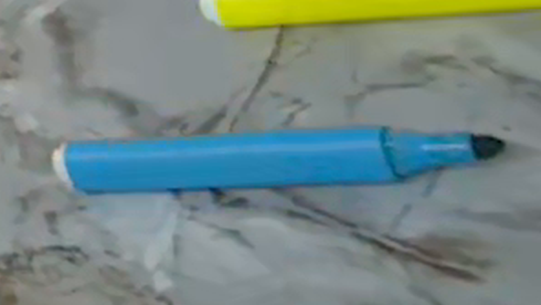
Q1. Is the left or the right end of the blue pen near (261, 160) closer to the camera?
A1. Right.

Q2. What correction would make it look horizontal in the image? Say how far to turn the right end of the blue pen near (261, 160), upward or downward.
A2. Turn it down by 3 deg.

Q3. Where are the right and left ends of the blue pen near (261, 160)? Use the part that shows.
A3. (503, 149) and (54, 170)

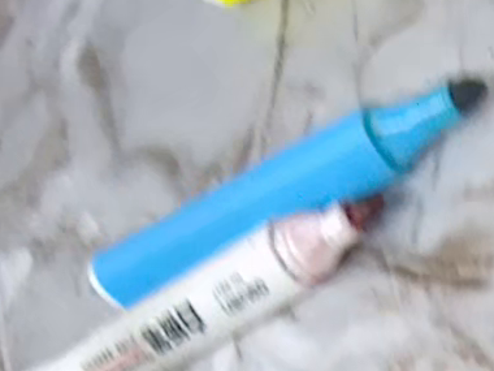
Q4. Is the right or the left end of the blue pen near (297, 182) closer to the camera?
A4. Right.

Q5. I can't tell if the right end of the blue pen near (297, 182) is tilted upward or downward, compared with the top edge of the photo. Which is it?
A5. Up.

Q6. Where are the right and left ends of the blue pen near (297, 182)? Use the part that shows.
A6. (486, 87) and (92, 285)

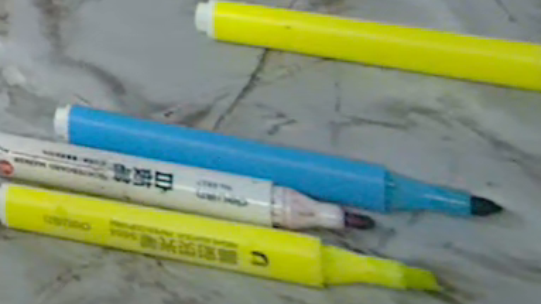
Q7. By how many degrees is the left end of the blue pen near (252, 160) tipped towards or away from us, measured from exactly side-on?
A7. Away by 6 deg.

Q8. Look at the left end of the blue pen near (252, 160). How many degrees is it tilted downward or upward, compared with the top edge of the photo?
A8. Up by 12 deg.

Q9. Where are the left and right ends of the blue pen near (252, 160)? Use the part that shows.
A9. (55, 118) and (502, 214)

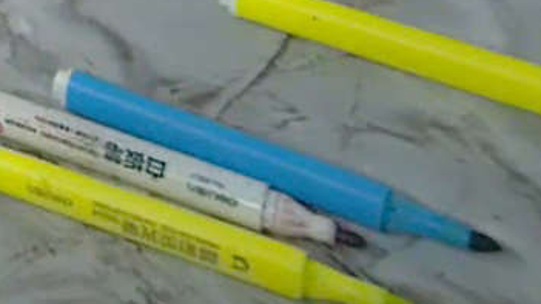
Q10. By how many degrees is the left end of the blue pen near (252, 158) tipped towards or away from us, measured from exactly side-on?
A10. Away by 6 deg.

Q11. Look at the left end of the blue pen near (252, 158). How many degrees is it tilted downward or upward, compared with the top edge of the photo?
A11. Up by 21 deg.

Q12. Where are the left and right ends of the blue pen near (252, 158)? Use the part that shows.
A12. (54, 83) and (500, 253)

